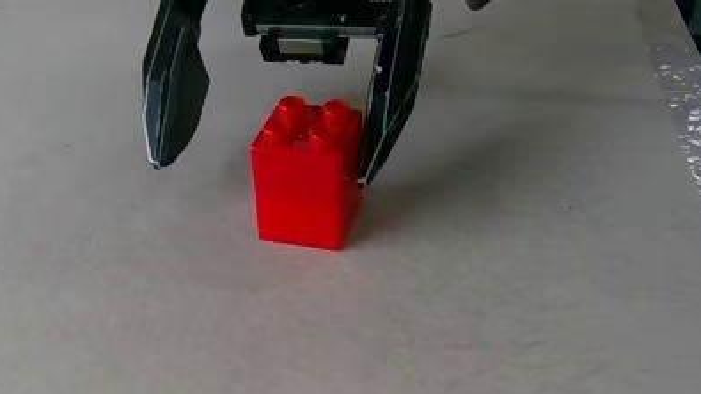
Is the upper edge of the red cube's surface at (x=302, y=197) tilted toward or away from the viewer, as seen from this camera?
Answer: toward the viewer
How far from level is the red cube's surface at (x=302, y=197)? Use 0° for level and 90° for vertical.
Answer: 87°
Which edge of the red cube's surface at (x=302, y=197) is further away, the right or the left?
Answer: the left edge
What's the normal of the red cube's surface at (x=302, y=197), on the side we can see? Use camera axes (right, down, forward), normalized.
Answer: [-0.21, 0.59, -0.78]
